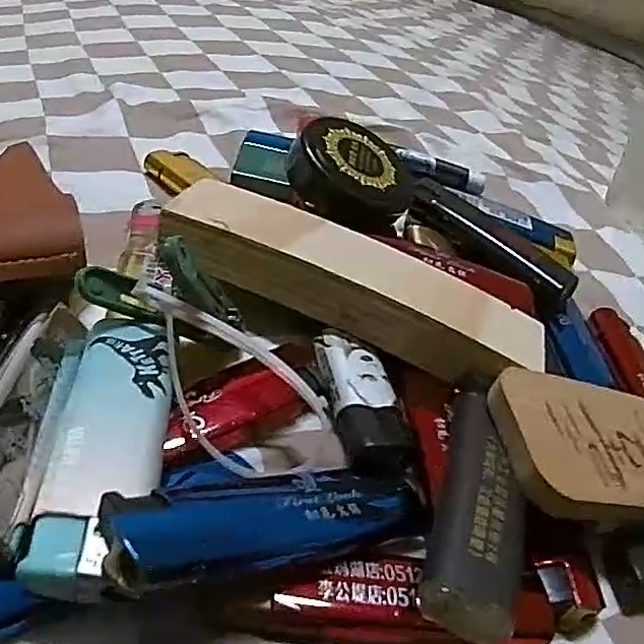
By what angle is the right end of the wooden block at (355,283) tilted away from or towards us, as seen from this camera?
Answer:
5° towards
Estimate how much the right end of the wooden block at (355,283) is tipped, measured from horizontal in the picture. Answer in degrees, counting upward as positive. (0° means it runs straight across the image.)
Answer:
-24
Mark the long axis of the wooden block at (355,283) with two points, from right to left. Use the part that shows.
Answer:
(539,376) and (162,210)
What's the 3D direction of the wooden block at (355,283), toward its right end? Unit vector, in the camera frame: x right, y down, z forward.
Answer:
[0.91, 0.39, -0.11]
